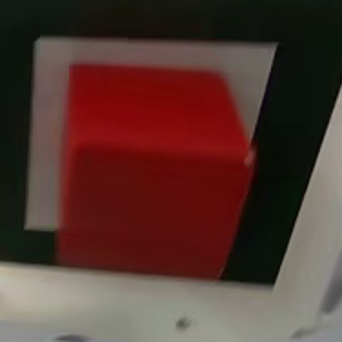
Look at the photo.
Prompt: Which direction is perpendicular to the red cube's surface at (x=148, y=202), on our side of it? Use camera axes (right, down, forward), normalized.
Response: x=0.08, y=0.59, z=-0.80

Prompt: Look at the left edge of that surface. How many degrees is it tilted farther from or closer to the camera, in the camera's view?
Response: Closer by 4 deg.

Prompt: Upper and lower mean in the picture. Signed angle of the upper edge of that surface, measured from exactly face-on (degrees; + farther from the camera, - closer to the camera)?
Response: -39

